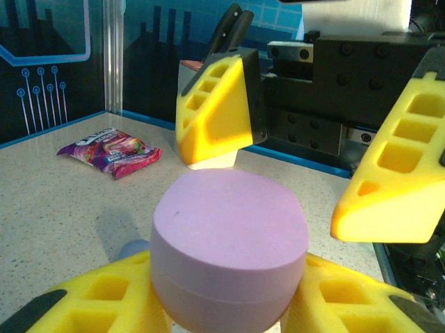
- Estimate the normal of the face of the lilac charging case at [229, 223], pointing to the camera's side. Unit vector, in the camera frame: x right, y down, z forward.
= x=0.11, y=-0.87, z=-0.47
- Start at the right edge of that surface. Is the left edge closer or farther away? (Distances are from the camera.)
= closer
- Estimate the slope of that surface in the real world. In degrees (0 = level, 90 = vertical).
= 4 deg
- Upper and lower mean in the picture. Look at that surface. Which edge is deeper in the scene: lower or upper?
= the upper edge
